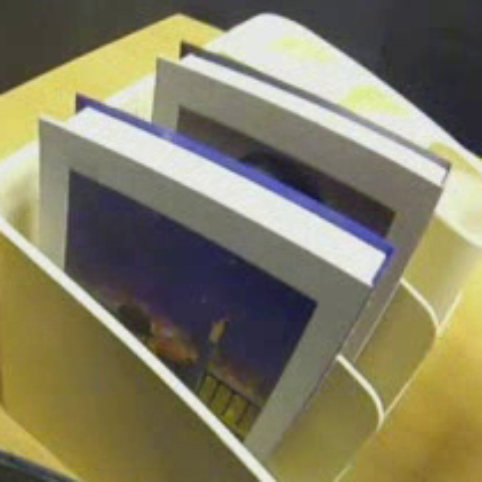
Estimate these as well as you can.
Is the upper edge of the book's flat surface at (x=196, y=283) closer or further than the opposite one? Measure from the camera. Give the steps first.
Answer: Normal (right, down, forward): [-0.47, 0.49, -0.74]
Result: Closer
